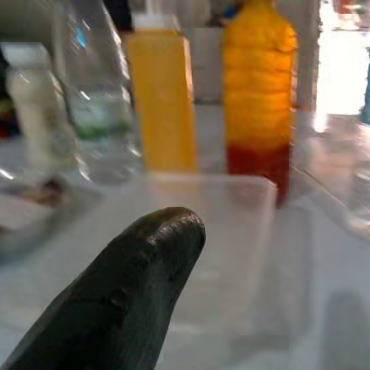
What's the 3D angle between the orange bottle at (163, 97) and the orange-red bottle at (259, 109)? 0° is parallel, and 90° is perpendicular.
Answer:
7 degrees
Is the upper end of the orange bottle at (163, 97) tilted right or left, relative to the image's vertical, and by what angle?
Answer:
left by 3 degrees
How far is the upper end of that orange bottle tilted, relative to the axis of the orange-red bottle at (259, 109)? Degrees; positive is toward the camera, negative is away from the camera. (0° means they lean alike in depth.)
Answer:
3
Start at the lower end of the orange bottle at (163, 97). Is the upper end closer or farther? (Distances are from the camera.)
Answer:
closer
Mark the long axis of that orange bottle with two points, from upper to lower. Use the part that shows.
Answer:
(158, 13) and (167, 172)
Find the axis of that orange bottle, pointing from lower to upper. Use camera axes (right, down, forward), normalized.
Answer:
[-0.02, -0.88, -0.48]
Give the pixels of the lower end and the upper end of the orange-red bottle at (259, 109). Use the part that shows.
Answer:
(263, 205) and (255, 0)
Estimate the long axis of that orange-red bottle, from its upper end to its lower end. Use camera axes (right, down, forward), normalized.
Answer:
[0.13, 0.89, 0.43]
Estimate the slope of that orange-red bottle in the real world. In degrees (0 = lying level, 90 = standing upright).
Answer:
88 degrees
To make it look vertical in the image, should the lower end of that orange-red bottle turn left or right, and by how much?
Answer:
turn it left by 2 degrees
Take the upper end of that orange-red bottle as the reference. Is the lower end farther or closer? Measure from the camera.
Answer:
farther
